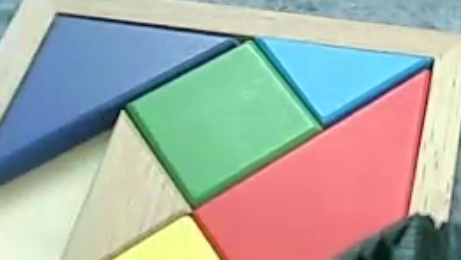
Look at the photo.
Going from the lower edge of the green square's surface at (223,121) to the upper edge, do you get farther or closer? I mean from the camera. farther
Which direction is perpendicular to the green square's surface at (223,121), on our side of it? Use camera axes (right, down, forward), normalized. x=-0.18, y=-0.53, z=-0.83
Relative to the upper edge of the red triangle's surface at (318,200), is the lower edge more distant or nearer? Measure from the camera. nearer
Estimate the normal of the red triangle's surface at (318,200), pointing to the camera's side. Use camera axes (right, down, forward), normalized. x=-0.18, y=-0.52, z=-0.84
